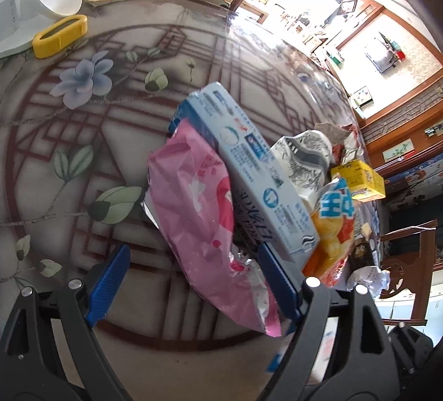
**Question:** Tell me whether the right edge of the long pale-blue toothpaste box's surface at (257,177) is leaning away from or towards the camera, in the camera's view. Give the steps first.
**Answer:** Normal (right, down, forward): x=0.43, y=-0.18, z=-0.89
Result: Away.

